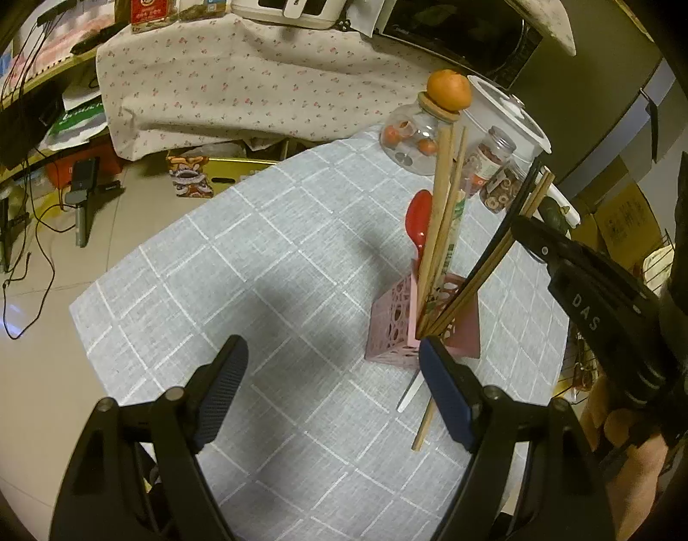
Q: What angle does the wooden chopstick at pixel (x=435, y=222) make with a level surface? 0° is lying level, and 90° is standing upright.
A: 56 degrees.
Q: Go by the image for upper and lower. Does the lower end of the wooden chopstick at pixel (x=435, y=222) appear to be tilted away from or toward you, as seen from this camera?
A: Away.
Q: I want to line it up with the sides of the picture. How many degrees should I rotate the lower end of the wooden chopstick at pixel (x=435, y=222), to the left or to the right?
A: Turn it 10 degrees right.
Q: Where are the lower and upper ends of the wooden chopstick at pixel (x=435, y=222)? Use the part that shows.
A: (x=413, y=318) and (x=448, y=124)
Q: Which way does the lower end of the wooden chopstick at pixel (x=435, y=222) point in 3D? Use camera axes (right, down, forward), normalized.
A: (-0.04, 0.84, 0.54)
